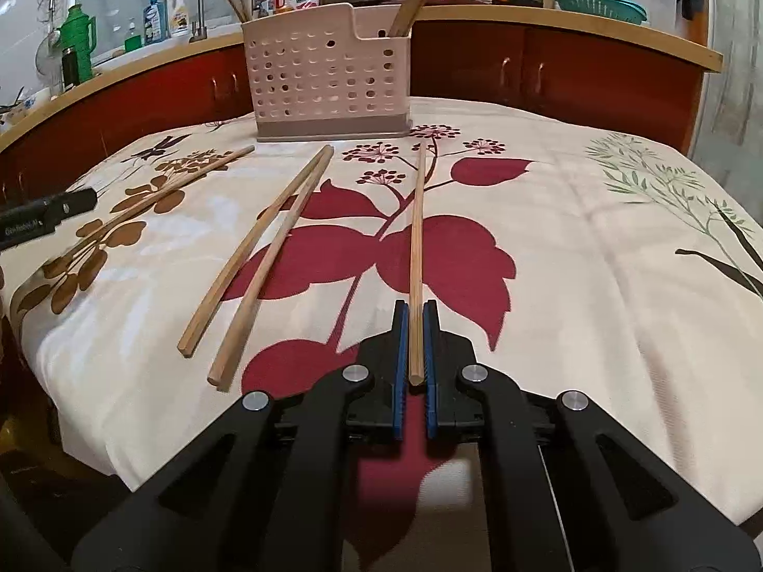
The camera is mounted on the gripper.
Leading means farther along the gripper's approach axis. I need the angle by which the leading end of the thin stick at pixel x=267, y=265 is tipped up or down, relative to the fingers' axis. 21° up
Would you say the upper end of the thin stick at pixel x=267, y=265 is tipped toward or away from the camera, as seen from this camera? Away from the camera
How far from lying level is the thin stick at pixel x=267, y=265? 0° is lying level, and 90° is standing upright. 0°
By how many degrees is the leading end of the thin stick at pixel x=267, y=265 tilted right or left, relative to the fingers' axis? 1° left
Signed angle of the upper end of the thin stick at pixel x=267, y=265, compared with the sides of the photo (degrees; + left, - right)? -26
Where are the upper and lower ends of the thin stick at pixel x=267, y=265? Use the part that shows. x=333, y=147 and x=215, y=388
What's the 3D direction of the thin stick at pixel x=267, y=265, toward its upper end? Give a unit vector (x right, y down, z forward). (0.07, -0.71, 0.70)
